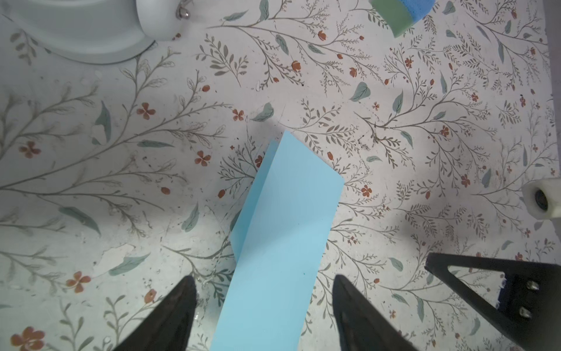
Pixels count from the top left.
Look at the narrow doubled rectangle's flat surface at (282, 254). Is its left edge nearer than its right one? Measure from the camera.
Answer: yes
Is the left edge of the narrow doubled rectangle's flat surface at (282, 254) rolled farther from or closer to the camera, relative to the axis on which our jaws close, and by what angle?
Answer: 24 degrees closer
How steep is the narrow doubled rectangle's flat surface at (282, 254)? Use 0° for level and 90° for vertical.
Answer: 9 degrees
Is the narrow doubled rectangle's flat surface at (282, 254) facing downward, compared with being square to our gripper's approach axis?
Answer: no
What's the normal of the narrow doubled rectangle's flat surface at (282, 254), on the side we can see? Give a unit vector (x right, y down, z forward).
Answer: (0.49, -0.04, -0.87)
